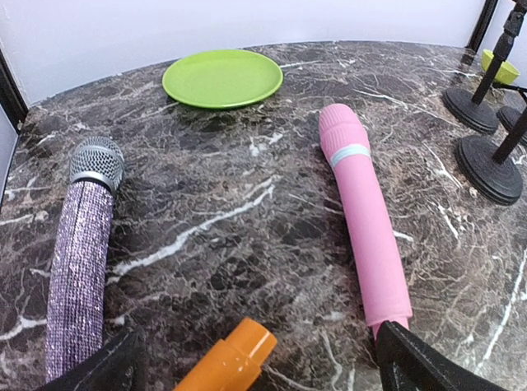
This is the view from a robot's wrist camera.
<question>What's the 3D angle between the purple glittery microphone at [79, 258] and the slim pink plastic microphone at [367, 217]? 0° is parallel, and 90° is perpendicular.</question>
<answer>5 deg</answer>
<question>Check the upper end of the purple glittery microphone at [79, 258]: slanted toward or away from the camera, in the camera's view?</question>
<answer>away from the camera</answer>
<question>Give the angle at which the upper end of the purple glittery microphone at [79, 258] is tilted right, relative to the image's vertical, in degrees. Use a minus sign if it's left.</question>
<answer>6</answer>
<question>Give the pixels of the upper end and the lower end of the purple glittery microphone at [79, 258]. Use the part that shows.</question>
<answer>[101, 136] and [76, 383]</answer>
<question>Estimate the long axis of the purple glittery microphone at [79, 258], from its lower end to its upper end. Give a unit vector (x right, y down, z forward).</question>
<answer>[-0.14, -0.86, 0.49]</answer>
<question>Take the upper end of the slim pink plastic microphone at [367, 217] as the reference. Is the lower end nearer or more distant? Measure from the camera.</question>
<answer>nearer</answer>
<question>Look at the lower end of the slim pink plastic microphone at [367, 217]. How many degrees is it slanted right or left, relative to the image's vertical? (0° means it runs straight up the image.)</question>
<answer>15 deg right</answer>
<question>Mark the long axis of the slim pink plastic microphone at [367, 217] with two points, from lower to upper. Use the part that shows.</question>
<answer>[391, 333] and [332, 104]</answer>
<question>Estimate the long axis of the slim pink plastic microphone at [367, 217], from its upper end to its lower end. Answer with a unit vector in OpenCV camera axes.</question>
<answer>[0.07, 0.84, -0.53]</answer>
